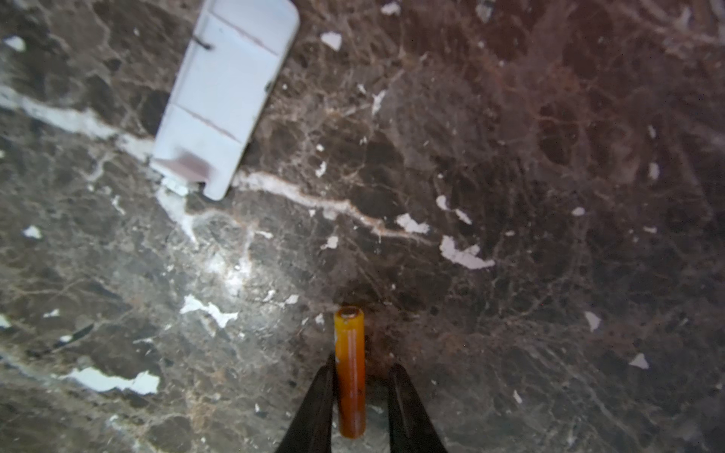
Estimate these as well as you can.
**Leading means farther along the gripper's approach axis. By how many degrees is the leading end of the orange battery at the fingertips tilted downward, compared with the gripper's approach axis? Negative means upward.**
-72

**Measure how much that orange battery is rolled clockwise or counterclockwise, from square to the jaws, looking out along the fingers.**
CCW by 1°

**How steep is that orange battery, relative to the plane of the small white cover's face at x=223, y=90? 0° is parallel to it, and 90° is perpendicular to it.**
1°

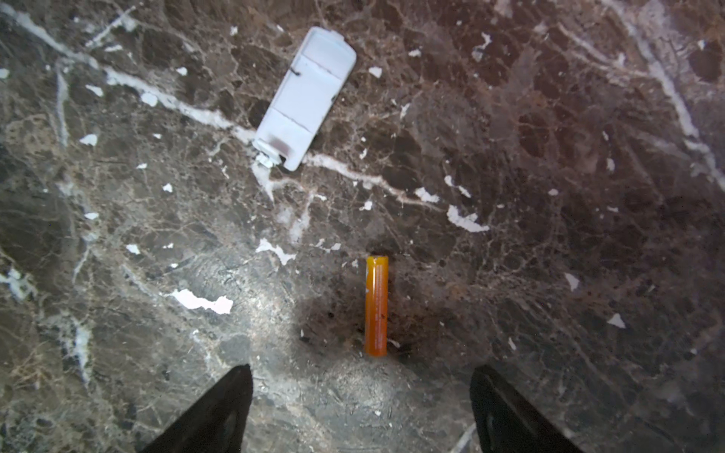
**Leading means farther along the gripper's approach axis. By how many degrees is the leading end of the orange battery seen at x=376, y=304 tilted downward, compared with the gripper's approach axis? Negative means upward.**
-63

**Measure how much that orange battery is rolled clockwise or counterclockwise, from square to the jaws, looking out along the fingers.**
CW by 4°

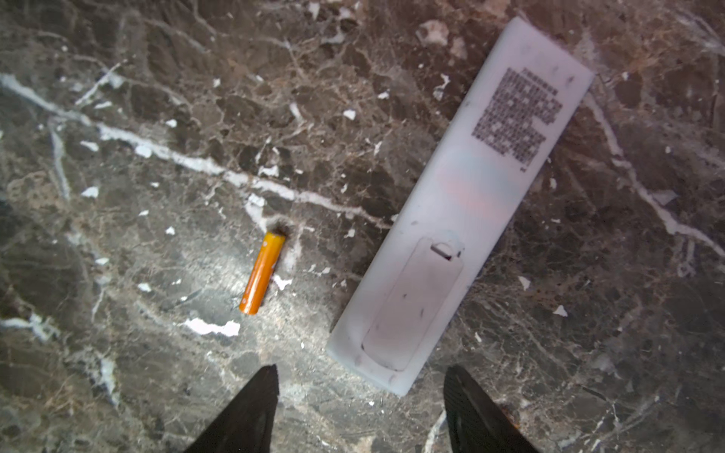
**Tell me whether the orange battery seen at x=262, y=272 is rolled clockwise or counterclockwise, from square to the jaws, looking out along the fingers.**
CW

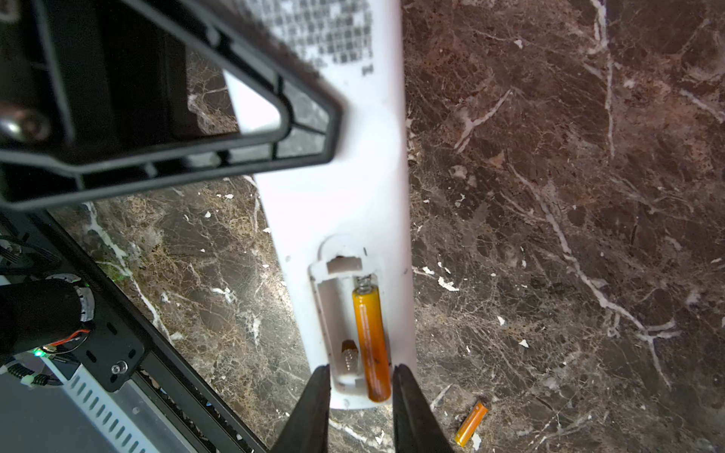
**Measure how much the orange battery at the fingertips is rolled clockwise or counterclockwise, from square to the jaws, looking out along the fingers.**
CCW by 9°

